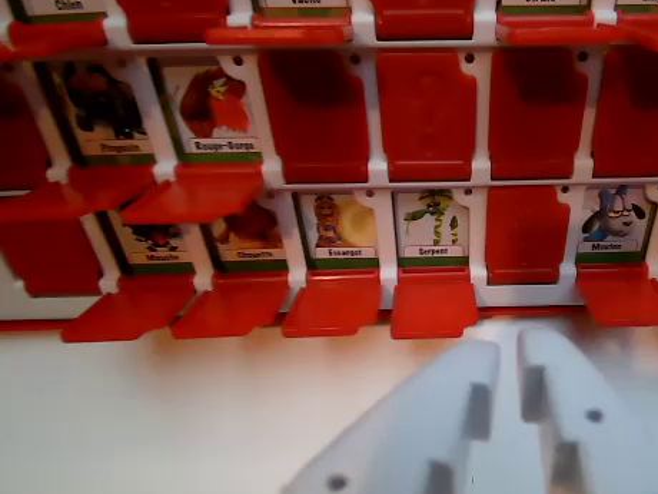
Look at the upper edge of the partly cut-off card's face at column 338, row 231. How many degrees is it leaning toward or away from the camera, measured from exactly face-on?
toward by 30°
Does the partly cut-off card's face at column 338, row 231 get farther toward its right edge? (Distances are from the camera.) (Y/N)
N
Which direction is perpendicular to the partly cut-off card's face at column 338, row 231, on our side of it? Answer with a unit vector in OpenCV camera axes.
[-0.19, 0.52, -0.83]
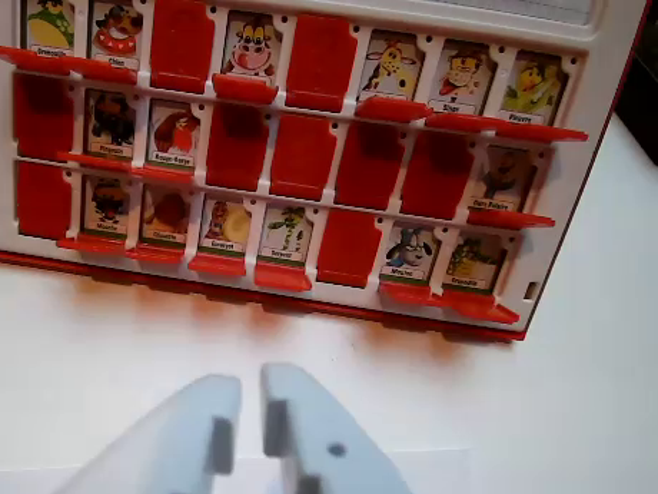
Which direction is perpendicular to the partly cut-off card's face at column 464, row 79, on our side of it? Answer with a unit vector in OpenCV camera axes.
[0.11, 0.27, -0.96]
